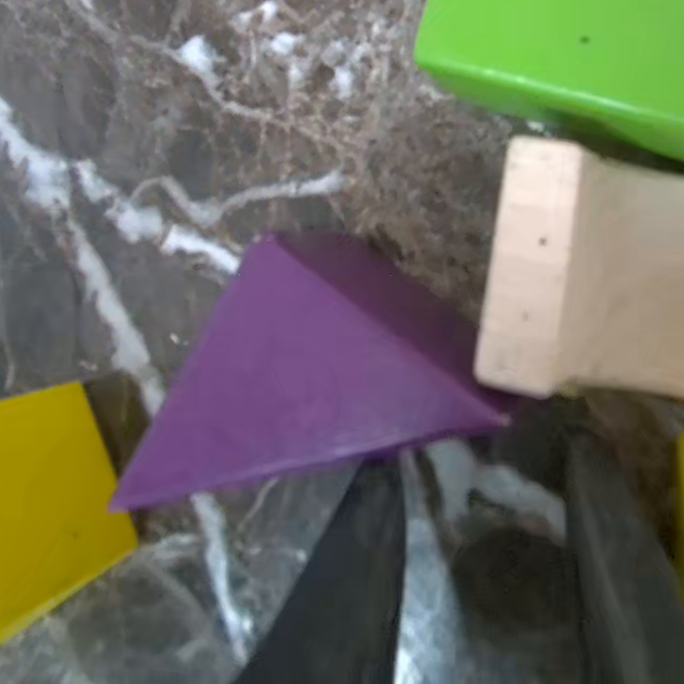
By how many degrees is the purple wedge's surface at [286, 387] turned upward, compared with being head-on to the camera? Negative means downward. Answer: -5
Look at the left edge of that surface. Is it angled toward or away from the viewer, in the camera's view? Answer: Away.
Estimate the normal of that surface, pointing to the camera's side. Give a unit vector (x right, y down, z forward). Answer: x=-0.37, y=0.03, z=-0.93
